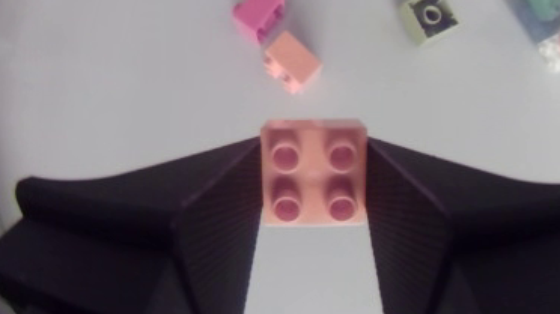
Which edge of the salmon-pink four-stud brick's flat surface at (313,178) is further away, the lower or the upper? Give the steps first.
Normal (right, down, forward): (-0.10, 0.25, -0.96)
Result: Lower.

